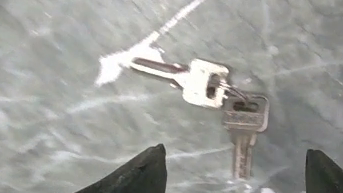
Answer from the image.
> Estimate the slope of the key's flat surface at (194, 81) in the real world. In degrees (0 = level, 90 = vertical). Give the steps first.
Normal (right, down, forward): (-0.33, 0.32, -0.89)
Up: (-0.32, 0.32, -0.89)
Result: 0 degrees.
